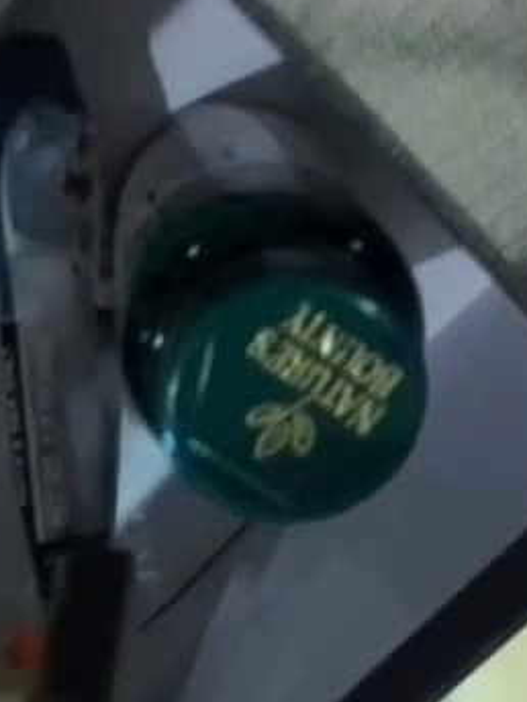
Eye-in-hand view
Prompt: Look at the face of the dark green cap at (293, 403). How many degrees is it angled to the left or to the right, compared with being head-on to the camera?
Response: 6° to the right

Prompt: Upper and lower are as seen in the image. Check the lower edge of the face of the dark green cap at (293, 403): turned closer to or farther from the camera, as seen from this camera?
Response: farther from the camera

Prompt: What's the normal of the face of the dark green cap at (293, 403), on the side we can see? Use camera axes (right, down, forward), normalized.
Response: (0.08, 0.35, -0.93)

